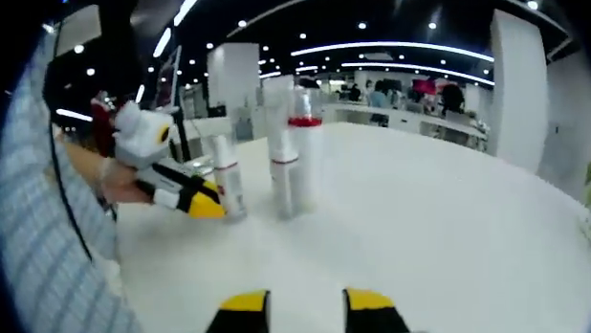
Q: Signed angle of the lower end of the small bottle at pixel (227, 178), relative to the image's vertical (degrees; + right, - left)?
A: 10
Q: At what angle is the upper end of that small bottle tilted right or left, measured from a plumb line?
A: right by 1°
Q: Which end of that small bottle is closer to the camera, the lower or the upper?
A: upper
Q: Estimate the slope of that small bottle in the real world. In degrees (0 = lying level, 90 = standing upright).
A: 88°
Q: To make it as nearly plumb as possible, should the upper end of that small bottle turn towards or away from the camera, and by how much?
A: turn it towards the camera by 1°
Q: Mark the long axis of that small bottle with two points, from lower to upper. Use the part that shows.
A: (236, 221) and (220, 134)
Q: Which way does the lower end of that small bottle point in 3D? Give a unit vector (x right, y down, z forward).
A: [0.05, 0.95, 0.30]
